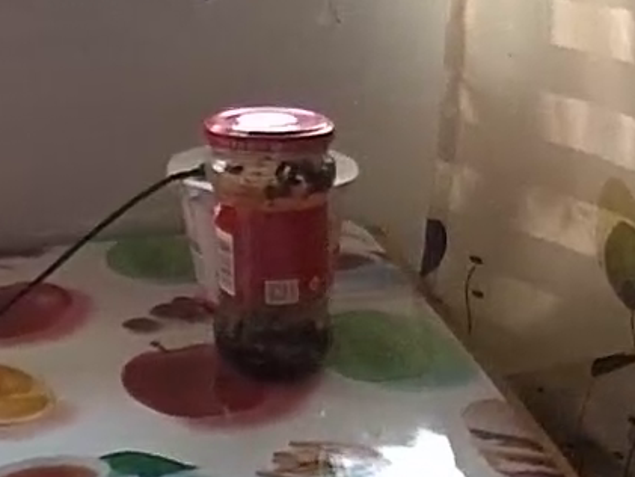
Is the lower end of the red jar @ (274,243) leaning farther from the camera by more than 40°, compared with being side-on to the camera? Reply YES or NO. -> NO
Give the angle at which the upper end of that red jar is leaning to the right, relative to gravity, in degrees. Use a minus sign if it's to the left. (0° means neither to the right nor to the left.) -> 1
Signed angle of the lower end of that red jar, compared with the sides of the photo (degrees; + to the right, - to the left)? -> 0
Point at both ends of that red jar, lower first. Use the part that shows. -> (273,378) and (272,108)
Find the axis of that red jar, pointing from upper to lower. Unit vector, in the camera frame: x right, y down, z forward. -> x=-0.03, y=0.94, z=0.34
